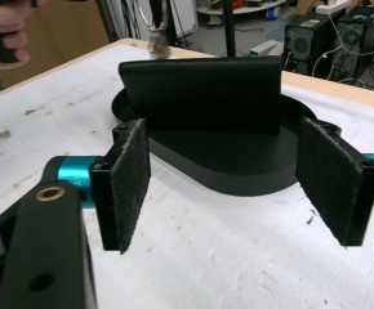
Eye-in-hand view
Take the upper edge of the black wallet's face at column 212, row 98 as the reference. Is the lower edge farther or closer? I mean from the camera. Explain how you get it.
Normal (right, down, forward): x=-0.29, y=0.68, z=-0.68
Result: Farther.

